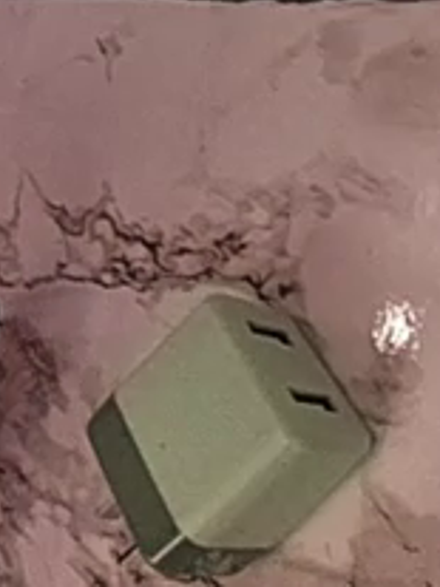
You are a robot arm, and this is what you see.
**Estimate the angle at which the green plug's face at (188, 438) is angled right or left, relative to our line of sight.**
left by 43 degrees

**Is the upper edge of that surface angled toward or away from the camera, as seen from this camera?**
away

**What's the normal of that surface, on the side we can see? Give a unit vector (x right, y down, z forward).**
x=-0.66, y=-0.21, z=-0.72

